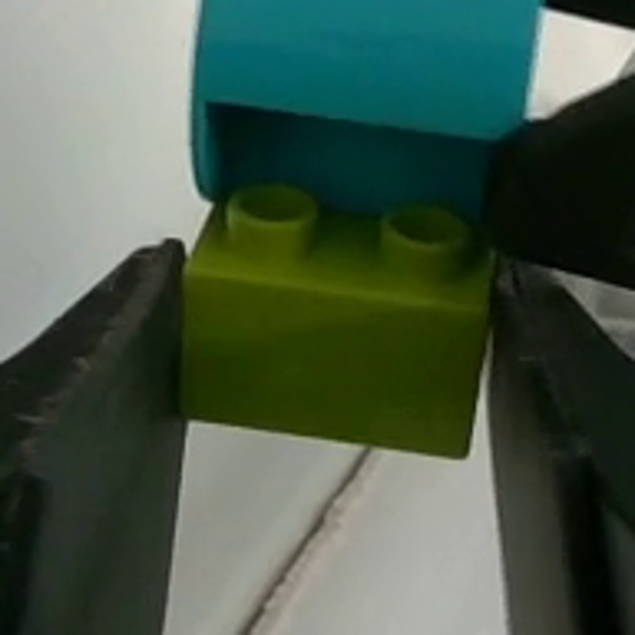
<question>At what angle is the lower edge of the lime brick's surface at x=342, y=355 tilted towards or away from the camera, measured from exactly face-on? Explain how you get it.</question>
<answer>Normal (right, down, forward): x=-0.14, y=0.60, z=-0.79
Result: 39° away</answer>
